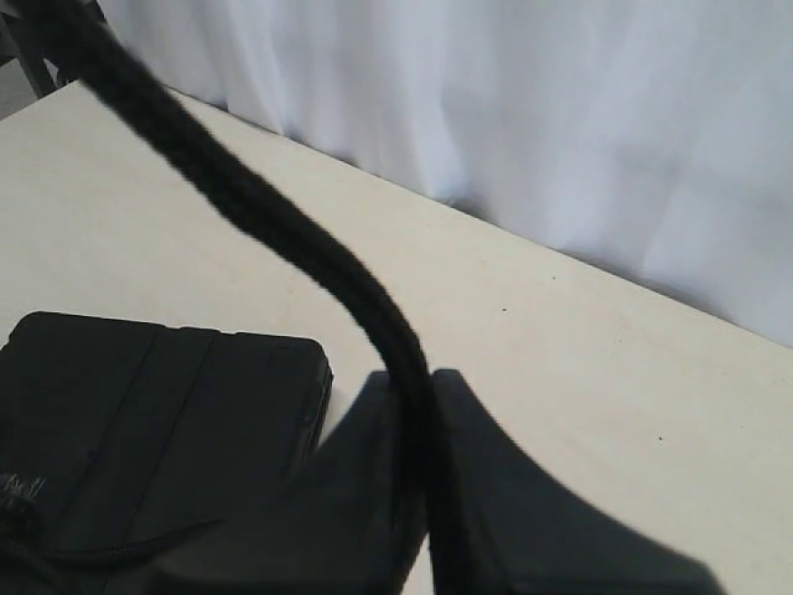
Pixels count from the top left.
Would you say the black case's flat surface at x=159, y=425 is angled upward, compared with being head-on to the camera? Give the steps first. Normal (right, down, forward): [-0.03, -0.66, -0.75]
Result: Yes
